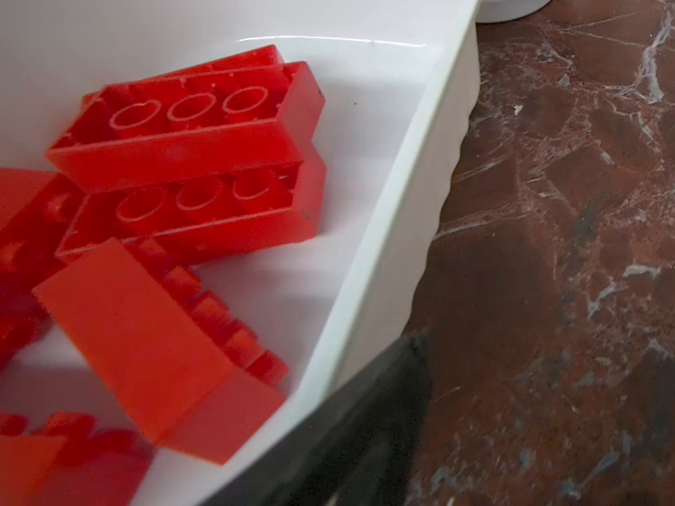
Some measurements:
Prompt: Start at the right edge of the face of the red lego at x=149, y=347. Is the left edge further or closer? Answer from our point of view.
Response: Further

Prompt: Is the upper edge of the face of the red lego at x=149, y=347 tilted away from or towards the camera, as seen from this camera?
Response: Away

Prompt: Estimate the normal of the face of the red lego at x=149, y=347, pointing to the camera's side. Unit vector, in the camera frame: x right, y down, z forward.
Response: [-0.34, -0.46, -0.82]

